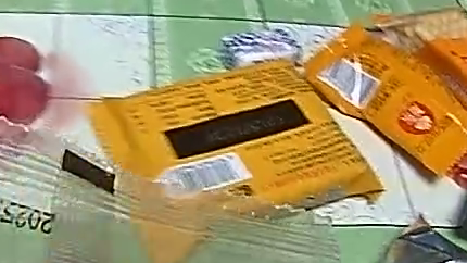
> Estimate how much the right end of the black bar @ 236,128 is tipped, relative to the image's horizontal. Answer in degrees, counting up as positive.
16
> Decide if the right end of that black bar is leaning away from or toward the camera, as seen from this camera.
away
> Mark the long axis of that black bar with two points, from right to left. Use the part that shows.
305,109 and 167,148
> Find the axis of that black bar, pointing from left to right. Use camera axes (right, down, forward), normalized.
(0.87, -0.25, 0.43)
